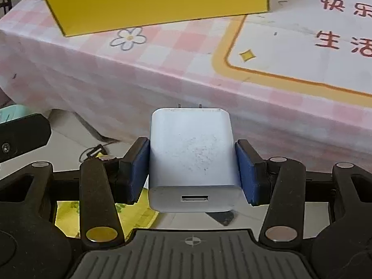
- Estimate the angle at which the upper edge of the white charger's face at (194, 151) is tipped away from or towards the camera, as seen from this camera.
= away from the camera by 31 degrees
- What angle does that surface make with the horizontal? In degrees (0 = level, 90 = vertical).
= 9 degrees
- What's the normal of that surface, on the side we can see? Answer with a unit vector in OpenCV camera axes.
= [-0.01, -0.55, -0.84]
